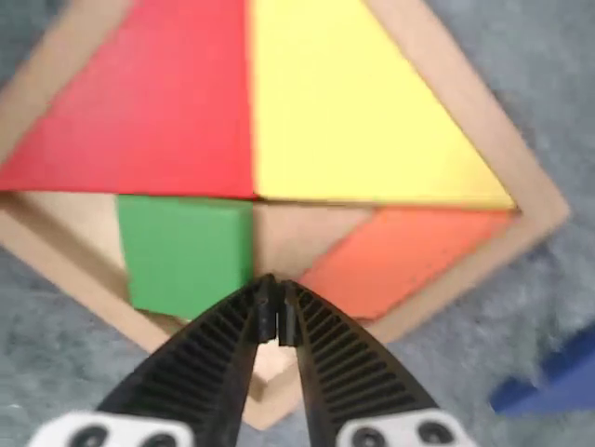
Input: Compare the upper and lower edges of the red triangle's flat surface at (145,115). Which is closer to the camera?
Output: upper
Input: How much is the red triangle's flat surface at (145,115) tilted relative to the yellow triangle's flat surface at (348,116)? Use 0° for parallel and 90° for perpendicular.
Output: 1°
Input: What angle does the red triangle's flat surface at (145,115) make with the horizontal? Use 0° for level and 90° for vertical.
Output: 1°
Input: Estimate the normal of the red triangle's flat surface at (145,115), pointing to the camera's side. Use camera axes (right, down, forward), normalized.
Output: [-0.01, 0.37, -0.93]
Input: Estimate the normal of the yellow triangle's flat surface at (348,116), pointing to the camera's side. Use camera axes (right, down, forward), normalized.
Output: [0.00, 0.37, -0.93]
